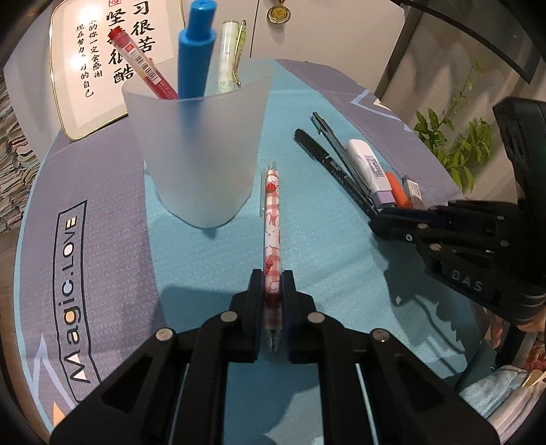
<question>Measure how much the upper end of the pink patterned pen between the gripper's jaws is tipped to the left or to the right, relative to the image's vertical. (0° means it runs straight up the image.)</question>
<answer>1 degree to the left.</answer>
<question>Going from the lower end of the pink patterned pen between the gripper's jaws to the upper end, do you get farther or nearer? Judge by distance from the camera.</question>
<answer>Farther.</answer>
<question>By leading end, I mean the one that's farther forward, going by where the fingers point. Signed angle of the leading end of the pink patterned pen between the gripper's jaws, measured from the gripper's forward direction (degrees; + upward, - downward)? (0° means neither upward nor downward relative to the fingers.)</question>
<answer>45</answer>
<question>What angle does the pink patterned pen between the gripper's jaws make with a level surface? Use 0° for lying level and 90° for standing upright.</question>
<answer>0 degrees.</answer>
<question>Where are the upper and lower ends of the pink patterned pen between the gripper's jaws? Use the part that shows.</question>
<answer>(271, 163) and (273, 351)</answer>
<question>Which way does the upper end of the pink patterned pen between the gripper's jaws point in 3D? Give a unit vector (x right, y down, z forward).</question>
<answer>(-0.01, -0.86, 0.50)</answer>
